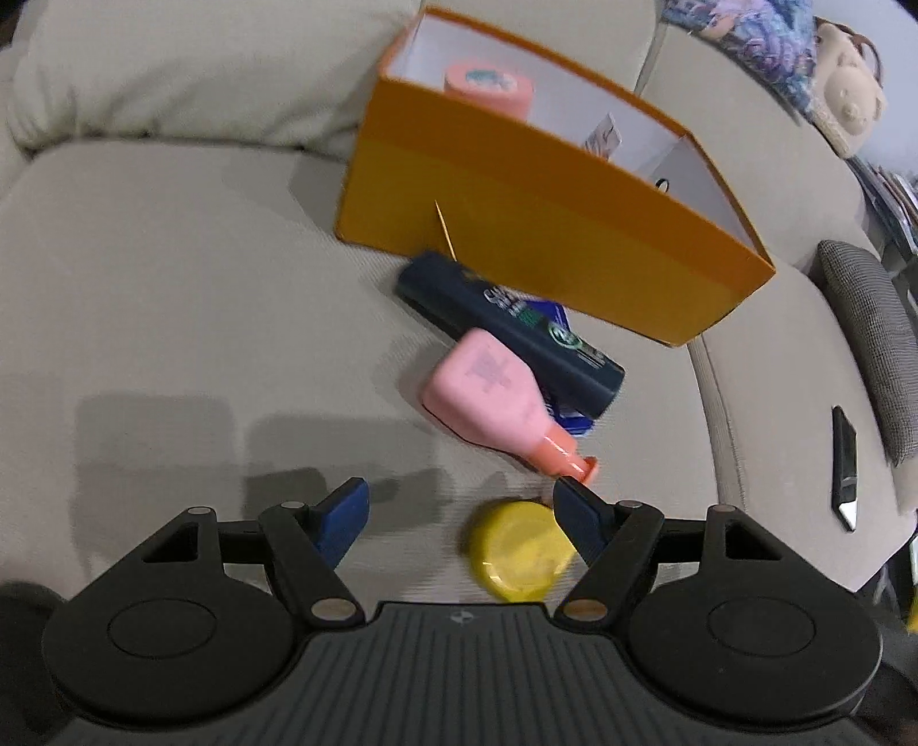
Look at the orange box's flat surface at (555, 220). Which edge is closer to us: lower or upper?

upper

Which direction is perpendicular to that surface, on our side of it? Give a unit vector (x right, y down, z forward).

(-0.05, 0.86, -0.51)

